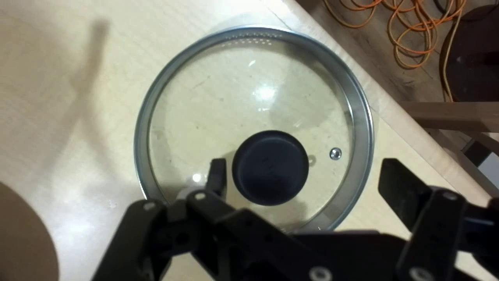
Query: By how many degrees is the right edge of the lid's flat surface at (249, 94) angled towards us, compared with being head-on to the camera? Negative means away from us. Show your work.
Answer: Normal (right, down, forward): [0.11, 0.17, -0.98]
Result: -6
